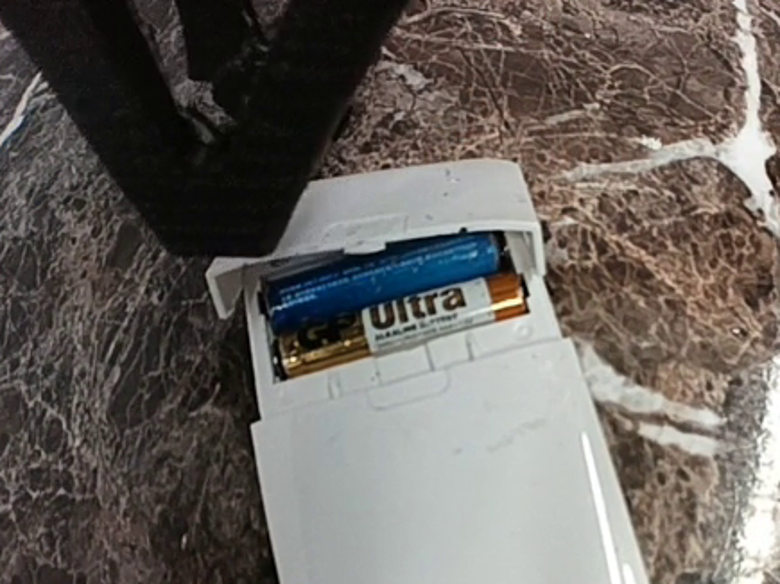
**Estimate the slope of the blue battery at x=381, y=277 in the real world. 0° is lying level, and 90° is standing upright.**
2°

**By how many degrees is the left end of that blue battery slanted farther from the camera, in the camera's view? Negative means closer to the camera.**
8

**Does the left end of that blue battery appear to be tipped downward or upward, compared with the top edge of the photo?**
Downward

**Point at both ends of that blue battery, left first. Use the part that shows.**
x=264, y=310 and x=499, y=248

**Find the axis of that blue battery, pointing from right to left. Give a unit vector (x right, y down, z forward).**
(-0.96, 0.25, 0.12)

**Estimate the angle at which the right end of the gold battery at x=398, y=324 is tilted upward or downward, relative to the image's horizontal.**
16° upward

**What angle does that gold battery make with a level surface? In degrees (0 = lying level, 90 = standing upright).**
0°

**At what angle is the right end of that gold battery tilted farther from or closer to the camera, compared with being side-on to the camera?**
4° closer to the camera

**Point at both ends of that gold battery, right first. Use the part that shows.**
x=524, y=289 and x=273, y=362

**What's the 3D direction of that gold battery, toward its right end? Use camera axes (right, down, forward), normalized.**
(0.96, -0.28, -0.07)

